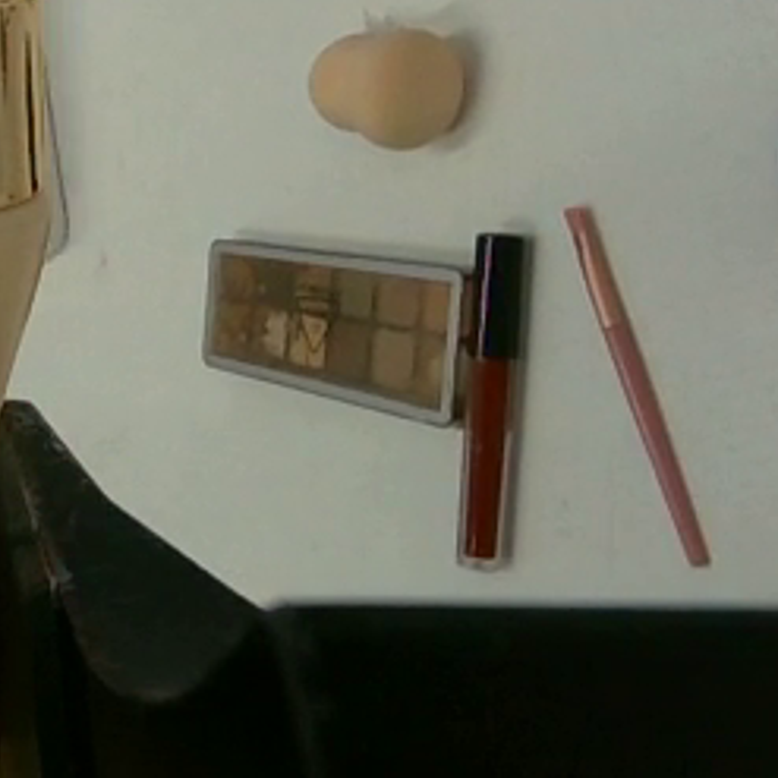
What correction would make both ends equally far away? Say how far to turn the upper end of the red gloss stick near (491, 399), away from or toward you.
Turn it away from me by 8 deg.

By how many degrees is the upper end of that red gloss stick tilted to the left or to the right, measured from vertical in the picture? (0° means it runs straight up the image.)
To the right by 5 deg.

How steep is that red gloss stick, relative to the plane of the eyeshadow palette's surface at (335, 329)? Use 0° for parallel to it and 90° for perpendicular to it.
1 deg.

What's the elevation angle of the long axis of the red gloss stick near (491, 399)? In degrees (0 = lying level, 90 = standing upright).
0 deg.

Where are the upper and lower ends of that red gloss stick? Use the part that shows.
(505, 234) and (476, 567)

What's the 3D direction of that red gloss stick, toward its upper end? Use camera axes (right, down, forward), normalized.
(0.09, -0.99, -0.15)

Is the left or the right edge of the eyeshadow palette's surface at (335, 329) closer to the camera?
The right edge.

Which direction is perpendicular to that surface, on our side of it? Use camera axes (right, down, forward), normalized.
(-0.70, 0.06, -0.72)

